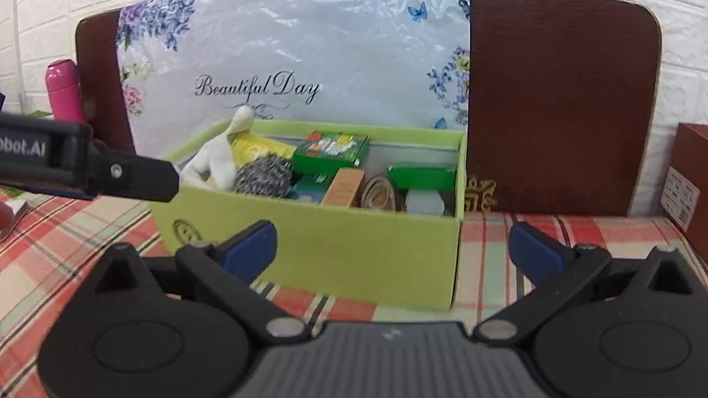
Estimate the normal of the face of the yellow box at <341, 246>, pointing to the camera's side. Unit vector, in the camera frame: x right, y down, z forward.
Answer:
[-0.28, 0.54, -0.79]
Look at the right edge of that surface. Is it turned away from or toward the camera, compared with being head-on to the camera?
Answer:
Toward
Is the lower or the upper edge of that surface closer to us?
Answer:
Upper
